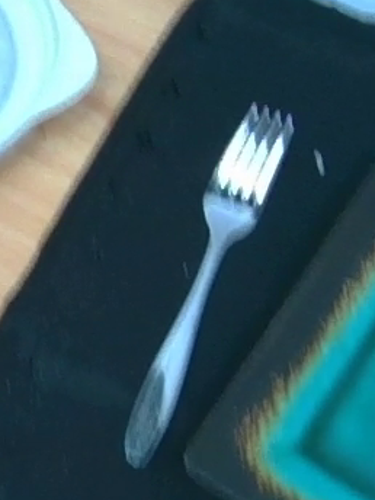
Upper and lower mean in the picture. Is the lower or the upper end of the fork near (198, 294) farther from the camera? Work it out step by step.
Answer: Ends: upper (270, 107); lower (131, 466)
Axis, lower to upper (right, down, forward): (0.29, -0.82, 0.50)
Result: Upper.
